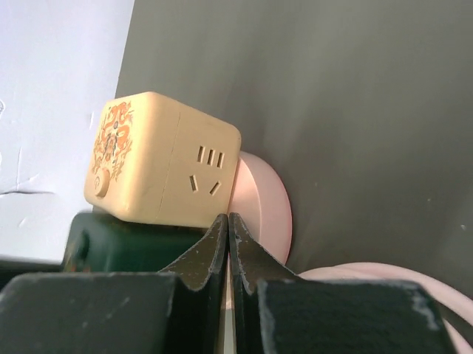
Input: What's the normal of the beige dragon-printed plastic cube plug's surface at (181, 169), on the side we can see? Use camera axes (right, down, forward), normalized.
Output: (0.63, 0.13, -0.77)
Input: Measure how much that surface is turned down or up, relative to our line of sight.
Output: Down by 7 degrees
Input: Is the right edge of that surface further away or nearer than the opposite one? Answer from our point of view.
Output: Further away
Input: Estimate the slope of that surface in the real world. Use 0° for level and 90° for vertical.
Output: 87 degrees
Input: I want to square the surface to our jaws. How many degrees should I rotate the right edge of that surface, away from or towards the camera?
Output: Turn it towards the camera by 38 degrees
